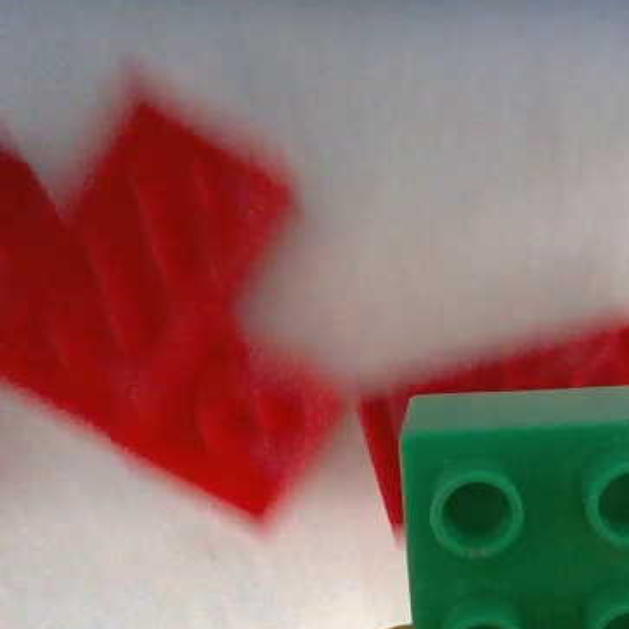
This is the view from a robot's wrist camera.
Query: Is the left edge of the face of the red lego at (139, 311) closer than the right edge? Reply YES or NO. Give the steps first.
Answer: Normal (right, down, forward): (-0.27, -0.01, -0.96)
Result: NO
